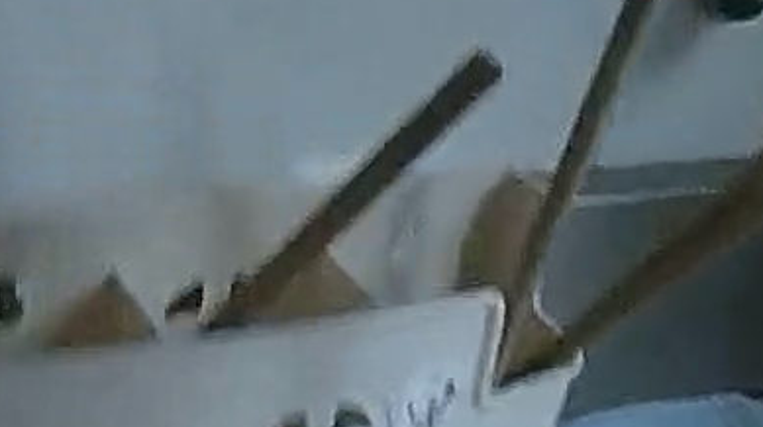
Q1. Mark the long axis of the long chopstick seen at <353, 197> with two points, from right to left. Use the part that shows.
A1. <495, 59> and <213, 338>

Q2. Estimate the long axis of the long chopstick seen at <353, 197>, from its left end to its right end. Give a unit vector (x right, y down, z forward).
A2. [0.66, -0.64, -0.39]

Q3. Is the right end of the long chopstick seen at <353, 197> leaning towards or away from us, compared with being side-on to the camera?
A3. Towards

